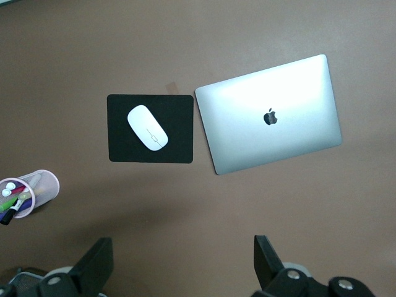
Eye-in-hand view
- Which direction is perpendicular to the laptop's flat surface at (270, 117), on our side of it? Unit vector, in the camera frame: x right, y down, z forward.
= (-0.04, 0.12, -0.99)
